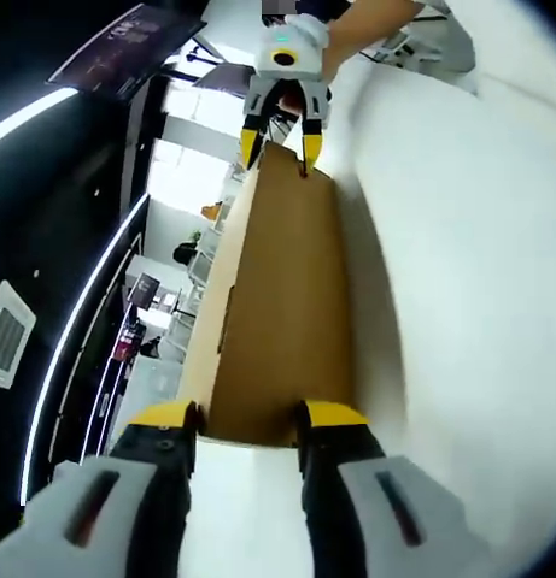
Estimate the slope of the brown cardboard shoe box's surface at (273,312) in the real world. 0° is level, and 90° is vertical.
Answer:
86 degrees
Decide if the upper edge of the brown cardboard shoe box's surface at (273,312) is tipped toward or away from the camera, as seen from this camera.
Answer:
Away
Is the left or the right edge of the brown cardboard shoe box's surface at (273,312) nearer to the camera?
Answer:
Left
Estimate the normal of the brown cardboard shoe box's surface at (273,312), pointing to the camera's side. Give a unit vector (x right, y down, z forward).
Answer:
(0.54, -0.47, -0.70)
